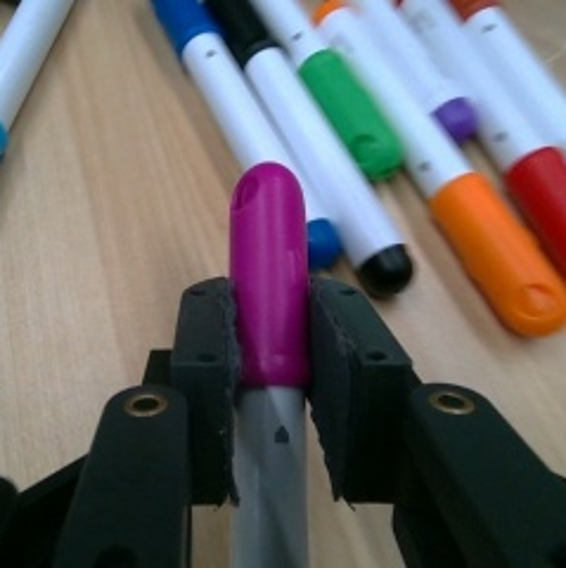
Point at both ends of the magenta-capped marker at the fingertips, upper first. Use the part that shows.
<263, 162> and <277, 387>
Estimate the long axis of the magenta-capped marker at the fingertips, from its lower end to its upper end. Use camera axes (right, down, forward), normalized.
x=-0.06, y=-0.92, z=0.39
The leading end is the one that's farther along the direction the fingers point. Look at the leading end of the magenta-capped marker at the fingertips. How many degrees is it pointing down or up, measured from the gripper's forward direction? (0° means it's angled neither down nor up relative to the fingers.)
up by 49°
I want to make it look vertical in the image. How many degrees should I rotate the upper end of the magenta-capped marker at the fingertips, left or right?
turn it right by 3°
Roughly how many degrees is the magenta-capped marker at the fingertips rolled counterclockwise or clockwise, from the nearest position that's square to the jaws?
counterclockwise by 2°
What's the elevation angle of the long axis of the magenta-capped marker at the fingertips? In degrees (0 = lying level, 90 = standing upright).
5°
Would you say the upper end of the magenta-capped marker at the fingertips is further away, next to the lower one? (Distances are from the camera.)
yes
